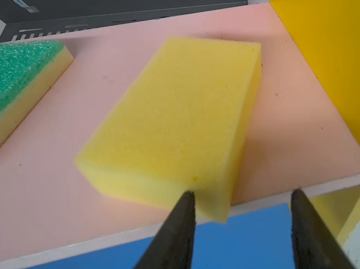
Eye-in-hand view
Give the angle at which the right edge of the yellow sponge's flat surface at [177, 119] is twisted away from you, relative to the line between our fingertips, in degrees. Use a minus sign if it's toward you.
-3
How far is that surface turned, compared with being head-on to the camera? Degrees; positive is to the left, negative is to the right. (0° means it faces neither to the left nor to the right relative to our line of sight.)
18
